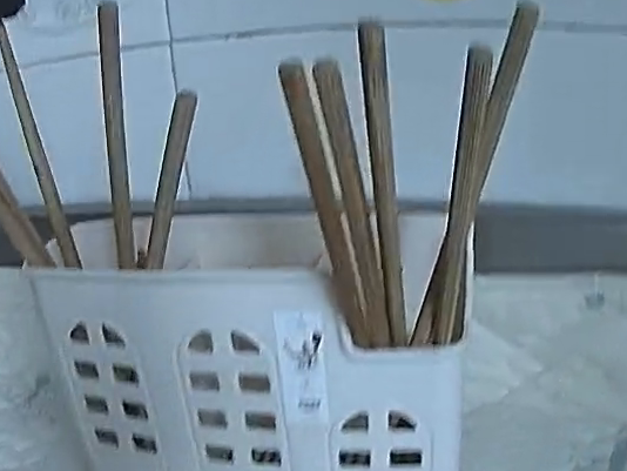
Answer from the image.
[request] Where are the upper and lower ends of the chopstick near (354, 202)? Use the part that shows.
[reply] (325, 59) and (382, 347)
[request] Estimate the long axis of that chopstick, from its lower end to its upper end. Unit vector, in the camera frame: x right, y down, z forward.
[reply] [-0.18, -0.66, -0.73]
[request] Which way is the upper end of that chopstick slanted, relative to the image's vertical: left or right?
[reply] Left
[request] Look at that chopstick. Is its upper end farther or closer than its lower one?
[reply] Closer
